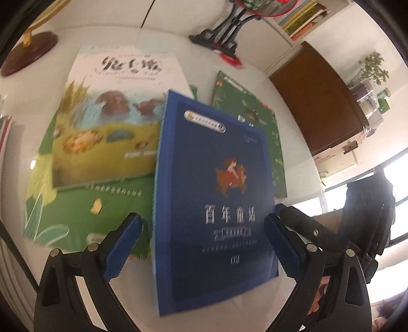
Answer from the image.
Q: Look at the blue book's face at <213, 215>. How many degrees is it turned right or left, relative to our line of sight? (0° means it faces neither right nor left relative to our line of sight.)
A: 36 deg right.
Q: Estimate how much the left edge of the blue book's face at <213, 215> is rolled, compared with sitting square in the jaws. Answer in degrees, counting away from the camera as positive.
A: -31
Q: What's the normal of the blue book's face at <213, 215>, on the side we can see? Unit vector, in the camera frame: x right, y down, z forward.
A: [0.54, -0.32, -0.78]
